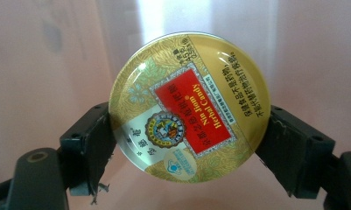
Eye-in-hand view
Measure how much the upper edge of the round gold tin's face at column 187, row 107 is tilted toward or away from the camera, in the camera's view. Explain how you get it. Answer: Normal (right, down, forward): (0.00, 0.28, -0.96)
Result: Toward the camera by 17°.
